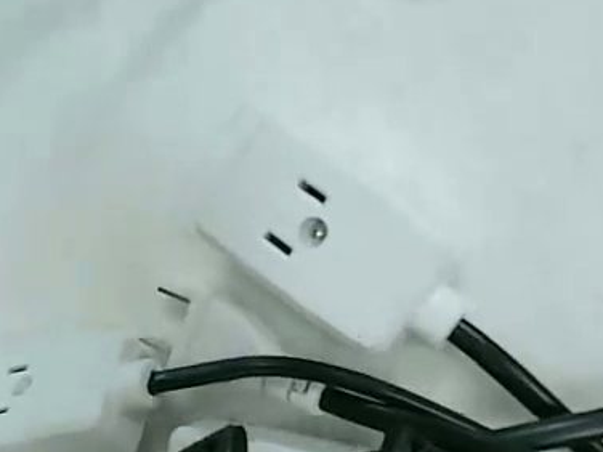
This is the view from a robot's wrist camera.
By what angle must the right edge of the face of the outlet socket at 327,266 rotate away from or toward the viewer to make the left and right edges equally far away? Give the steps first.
Normal (right, down, forward): (-0.35, -0.13, -0.93)
Result: Turn it away from the viewer by 19 degrees
